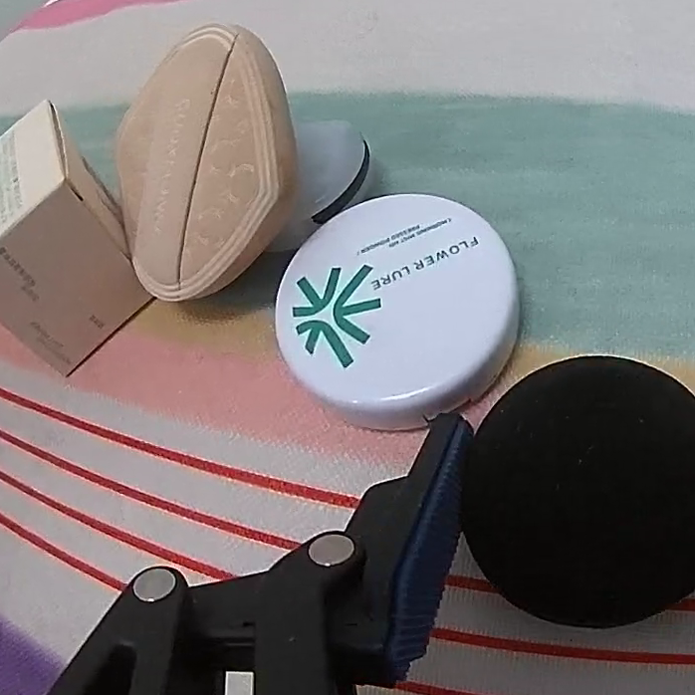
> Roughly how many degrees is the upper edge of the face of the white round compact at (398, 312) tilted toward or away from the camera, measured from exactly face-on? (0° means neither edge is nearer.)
27° away from the camera
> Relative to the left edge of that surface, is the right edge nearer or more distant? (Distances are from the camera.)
nearer
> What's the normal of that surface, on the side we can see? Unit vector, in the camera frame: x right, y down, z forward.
(-0.30, -0.39, -0.87)
